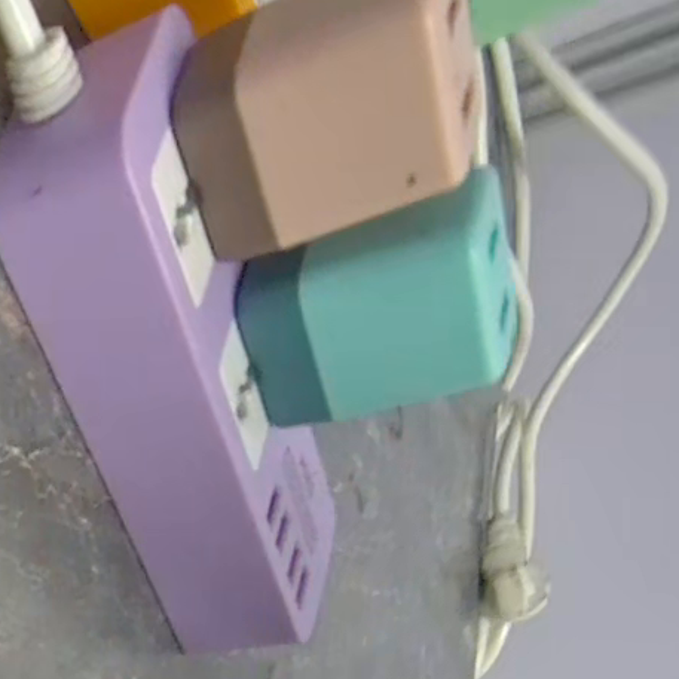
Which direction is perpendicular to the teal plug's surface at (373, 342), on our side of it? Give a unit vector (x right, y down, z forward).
x=-0.11, y=0.63, z=-0.77

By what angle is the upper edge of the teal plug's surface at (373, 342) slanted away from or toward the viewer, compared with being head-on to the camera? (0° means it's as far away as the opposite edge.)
40 degrees toward the viewer.

